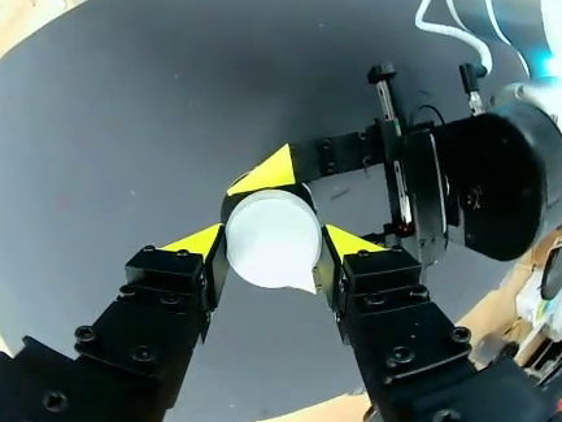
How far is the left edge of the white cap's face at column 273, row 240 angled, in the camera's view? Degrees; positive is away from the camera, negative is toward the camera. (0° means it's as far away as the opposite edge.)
3
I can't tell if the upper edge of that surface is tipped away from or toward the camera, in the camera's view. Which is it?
Toward
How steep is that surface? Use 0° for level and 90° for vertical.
8 deg
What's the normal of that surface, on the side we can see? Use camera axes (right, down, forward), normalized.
(-0.02, 0.08, -1.00)
